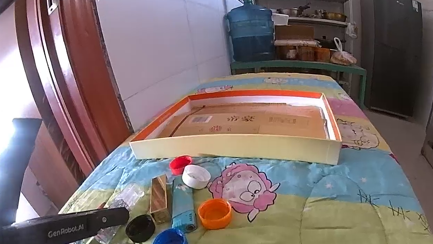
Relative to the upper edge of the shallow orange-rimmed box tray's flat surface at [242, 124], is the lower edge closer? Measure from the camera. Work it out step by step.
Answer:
Normal (right, down, forward): (-0.15, -0.93, -0.34)
Result: Yes.
